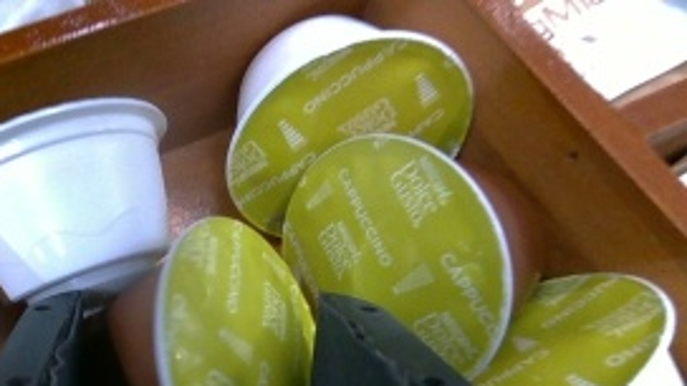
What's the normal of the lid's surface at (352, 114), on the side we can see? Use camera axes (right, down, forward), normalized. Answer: x=0.34, y=0.60, z=-0.72
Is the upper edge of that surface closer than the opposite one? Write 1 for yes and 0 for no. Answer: 1
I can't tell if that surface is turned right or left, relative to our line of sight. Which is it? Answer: right
